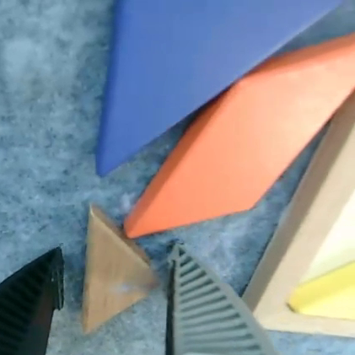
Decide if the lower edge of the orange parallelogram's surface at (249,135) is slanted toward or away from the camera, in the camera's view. Away
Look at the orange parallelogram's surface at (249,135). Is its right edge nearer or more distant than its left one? More distant
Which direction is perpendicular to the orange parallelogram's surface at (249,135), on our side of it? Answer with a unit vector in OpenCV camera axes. x=0.20, y=0.44, z=-0.88
